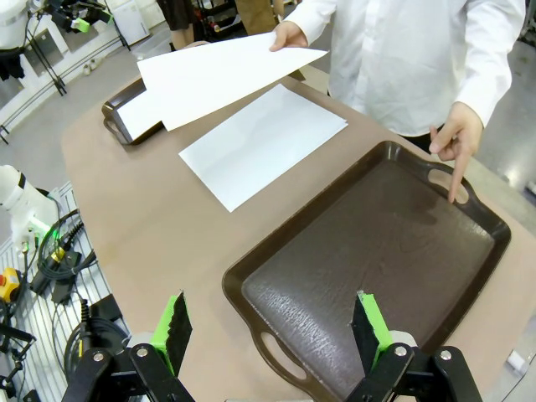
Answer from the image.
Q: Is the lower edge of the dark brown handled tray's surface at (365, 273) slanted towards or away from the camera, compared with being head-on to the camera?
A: Towards the camera.
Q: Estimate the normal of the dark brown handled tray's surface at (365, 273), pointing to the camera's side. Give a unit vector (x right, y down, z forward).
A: [-0.18, -0.56, -0.81]
